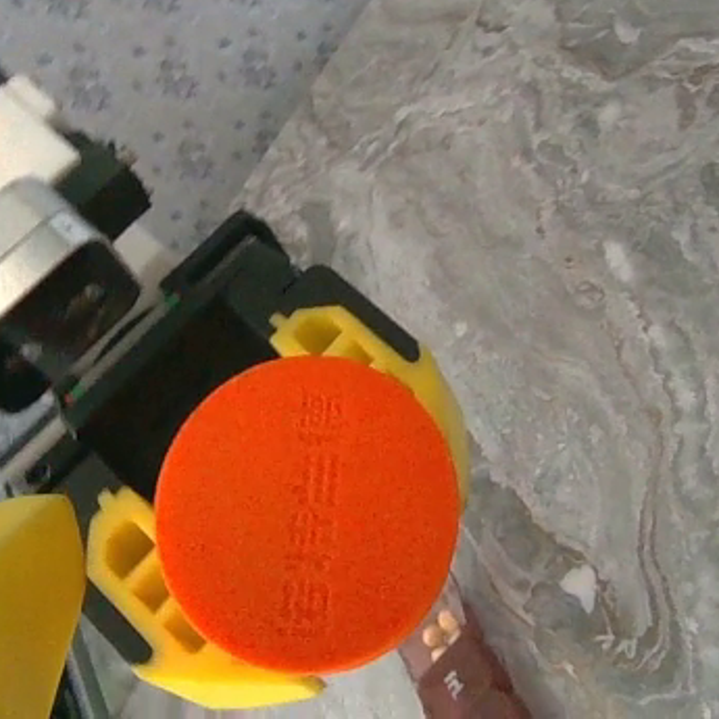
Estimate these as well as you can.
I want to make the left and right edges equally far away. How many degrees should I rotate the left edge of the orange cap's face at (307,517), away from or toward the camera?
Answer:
Turn it 4 deg toward the camera.
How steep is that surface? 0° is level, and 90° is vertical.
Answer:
43 deg.
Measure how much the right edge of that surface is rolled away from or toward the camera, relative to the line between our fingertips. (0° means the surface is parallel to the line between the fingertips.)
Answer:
3 deg away.
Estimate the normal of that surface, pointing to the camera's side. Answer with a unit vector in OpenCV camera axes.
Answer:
x=0.00, y=-0.29, z=-0.96
